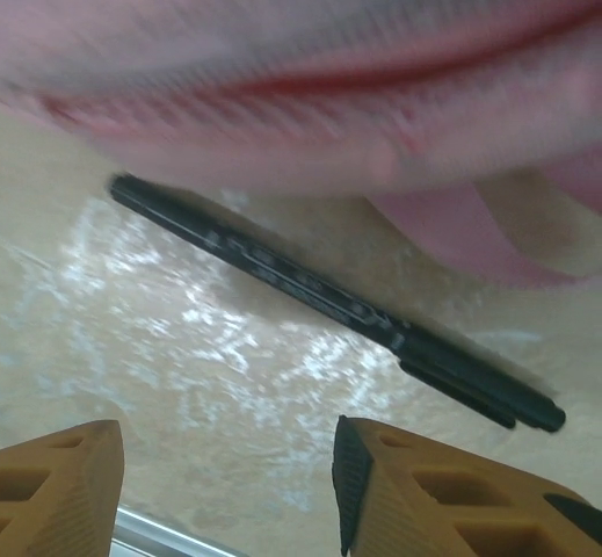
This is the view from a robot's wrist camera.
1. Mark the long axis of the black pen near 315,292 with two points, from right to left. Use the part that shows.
560,430 and 111,178
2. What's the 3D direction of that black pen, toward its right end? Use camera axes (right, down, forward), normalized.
(0.87, 0.49, 0.06)
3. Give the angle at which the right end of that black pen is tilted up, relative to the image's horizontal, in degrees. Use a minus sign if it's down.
-29
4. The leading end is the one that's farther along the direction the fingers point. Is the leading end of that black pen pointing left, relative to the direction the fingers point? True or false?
true
